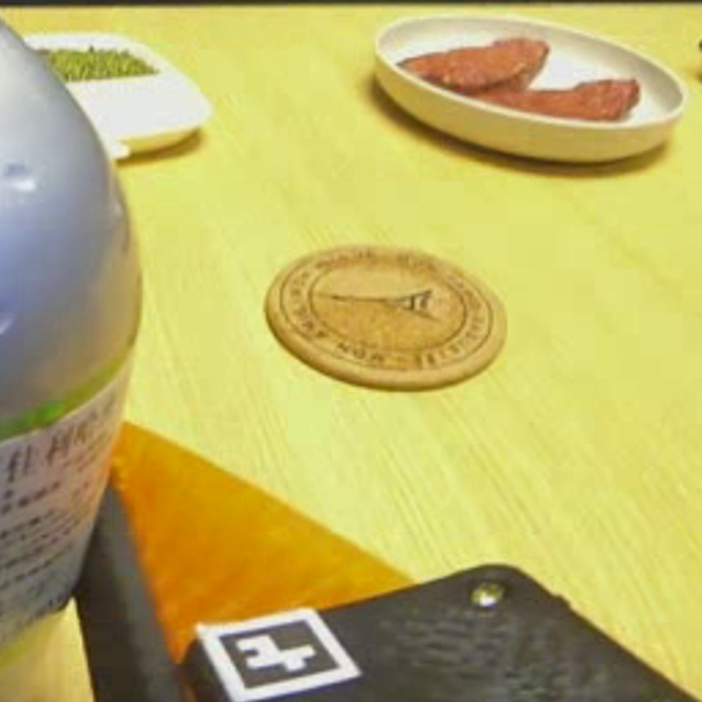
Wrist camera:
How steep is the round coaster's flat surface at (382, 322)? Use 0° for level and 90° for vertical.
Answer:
2 deg
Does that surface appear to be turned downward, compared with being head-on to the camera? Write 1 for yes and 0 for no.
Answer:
0
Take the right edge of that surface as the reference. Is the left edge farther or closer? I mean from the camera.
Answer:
closer
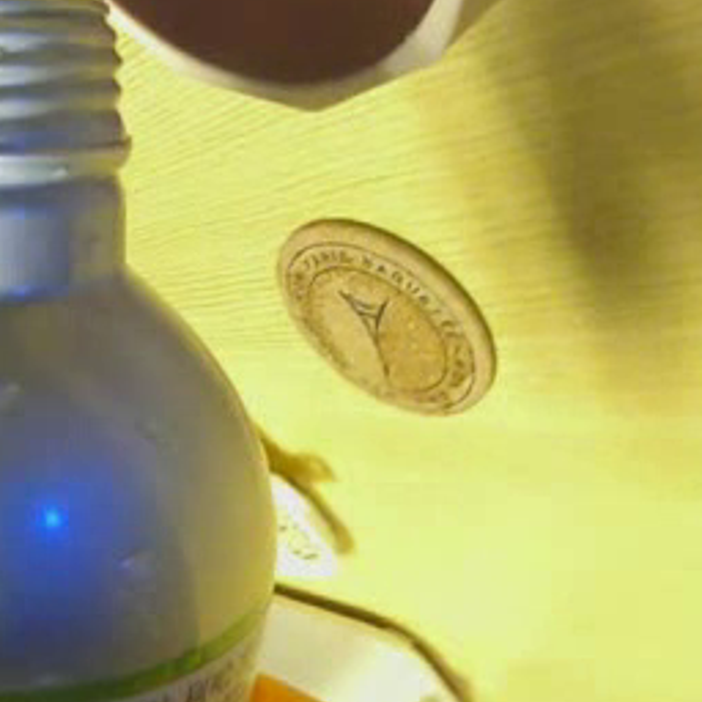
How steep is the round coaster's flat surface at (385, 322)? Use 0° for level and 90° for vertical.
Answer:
1 deg
